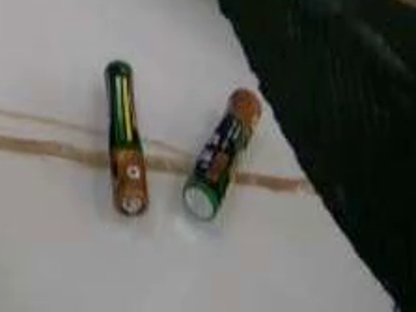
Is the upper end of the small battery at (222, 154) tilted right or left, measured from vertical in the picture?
Right.

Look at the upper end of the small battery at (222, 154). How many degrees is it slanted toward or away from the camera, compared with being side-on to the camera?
45 degrees away from the camera.

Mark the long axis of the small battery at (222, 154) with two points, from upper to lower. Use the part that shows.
(253, 94) and (192, 213)

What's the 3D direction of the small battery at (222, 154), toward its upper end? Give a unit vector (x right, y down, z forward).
[0.40, -0.60, 0.69]

